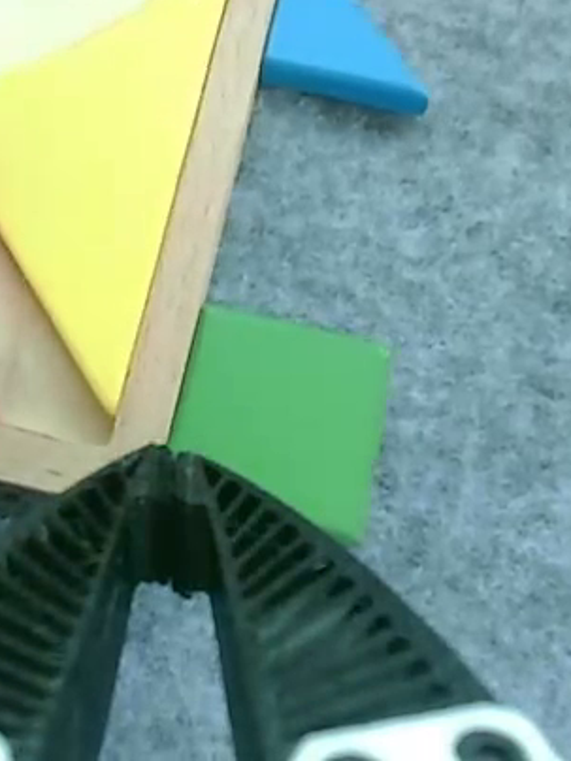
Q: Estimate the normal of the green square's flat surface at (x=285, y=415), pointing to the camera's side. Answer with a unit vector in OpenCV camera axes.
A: (0.13, -0.22, -0.97)
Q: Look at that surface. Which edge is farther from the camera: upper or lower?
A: The upper edge.
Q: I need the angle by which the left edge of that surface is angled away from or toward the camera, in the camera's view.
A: 8° toward the camera.
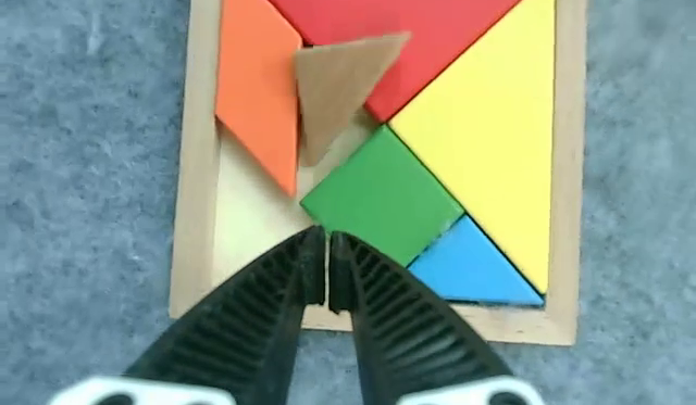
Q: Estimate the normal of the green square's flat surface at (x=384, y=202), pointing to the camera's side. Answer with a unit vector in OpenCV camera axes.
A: (-0.07, 0.07, -1.00)
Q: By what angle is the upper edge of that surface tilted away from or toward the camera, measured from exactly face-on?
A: 4° toward the camera.
